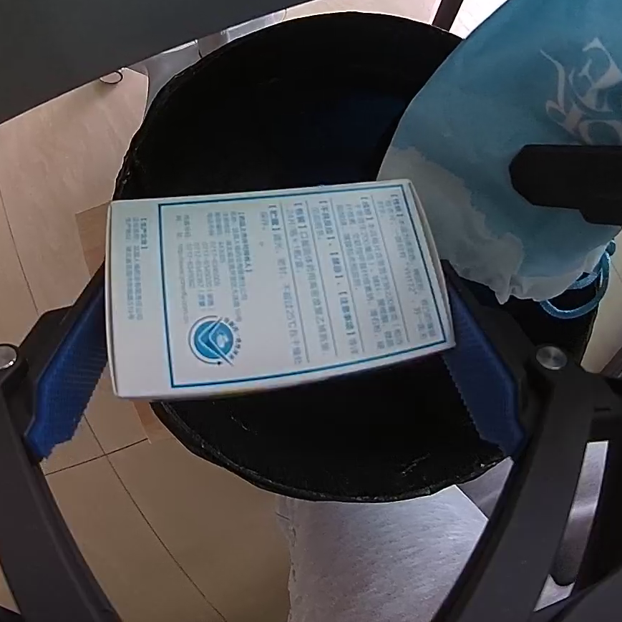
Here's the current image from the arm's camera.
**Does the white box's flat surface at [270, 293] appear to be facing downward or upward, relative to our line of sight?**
Upward.

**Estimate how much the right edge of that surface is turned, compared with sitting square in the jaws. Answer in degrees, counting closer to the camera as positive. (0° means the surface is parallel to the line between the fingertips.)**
-7

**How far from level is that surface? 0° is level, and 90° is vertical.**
13°.

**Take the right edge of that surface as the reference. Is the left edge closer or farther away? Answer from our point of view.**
Closer.

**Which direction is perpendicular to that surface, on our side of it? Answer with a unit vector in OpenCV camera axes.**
x=0.22, y=-0.21, z=-0.95

